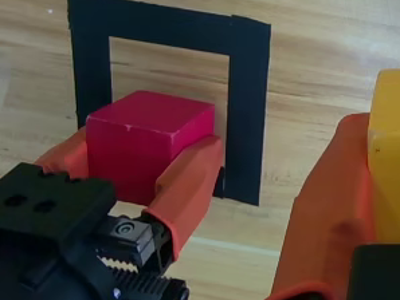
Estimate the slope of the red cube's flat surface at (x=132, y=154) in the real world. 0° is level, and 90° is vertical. 1 degree
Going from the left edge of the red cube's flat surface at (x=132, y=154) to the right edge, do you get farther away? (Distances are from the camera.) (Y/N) N
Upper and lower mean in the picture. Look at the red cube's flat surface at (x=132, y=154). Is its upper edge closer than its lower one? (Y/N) Y
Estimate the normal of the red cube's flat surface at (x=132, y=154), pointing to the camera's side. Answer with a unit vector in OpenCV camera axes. x=-0.42, y=0.39, z=-0.82
